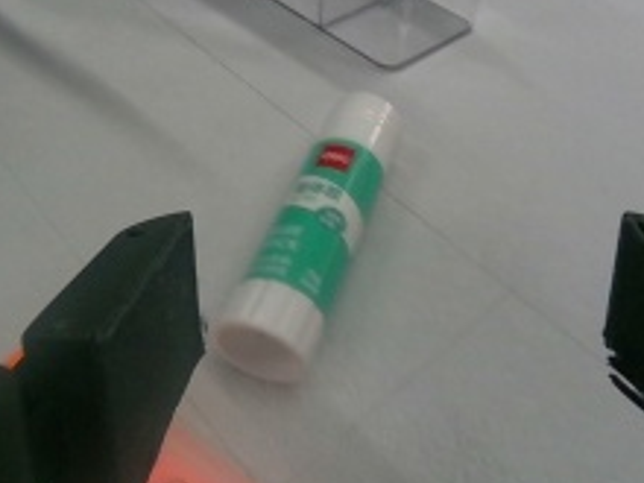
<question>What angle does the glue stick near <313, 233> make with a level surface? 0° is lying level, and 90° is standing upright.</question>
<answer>1°</answer>
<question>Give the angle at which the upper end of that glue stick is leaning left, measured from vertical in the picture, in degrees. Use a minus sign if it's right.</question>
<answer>-24</answer>
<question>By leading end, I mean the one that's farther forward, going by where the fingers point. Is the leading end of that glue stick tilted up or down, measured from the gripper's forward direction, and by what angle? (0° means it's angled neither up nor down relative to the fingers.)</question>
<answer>30° up</answer>
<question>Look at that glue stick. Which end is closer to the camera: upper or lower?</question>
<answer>lower</answer>
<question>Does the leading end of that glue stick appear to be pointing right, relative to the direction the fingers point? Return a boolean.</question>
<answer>true</answer>
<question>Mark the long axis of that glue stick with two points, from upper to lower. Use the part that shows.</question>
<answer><373, 95> and <252, 374></answer>
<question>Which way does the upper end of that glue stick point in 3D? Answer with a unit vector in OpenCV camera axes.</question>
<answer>x=0.31, y=-0.73, z=0.61</answer>
